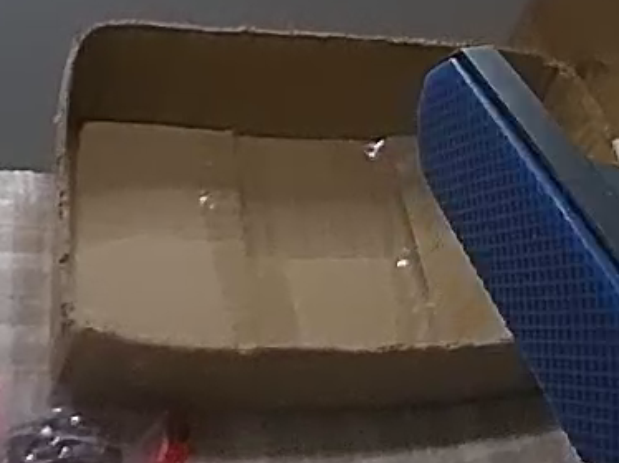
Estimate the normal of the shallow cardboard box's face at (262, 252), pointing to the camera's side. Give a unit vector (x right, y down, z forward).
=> (0.30, -0.59, -0.75)
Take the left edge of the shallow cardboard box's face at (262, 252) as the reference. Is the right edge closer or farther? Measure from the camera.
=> farther
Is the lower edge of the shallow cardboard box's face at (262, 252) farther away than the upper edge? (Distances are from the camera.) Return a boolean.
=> false
